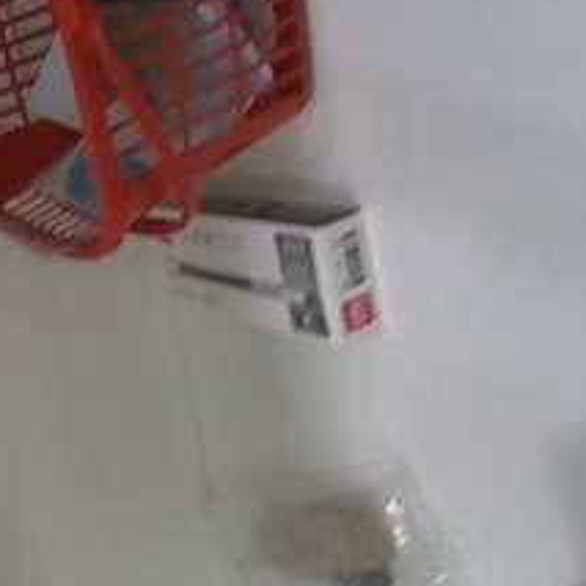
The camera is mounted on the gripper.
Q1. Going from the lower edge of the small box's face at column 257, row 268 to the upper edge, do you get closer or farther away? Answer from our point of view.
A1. Closer.

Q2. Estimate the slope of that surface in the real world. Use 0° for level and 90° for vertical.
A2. 0°.

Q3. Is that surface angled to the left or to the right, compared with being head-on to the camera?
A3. Left.

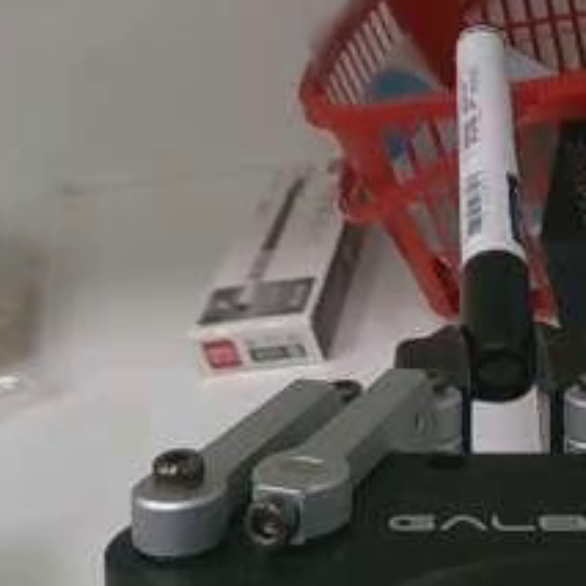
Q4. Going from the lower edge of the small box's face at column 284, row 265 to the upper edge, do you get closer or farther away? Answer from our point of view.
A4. Farther away.

